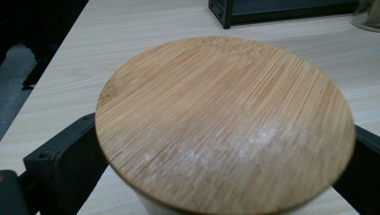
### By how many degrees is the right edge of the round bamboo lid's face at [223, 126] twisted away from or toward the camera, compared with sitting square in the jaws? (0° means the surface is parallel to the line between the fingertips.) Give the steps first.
Normal (right, down, forward): x=-0.04, y=-0.70, z=-0.71
Line between the fingertips: x=1.00, y=0.00, z=0.00
Result: 3° toward

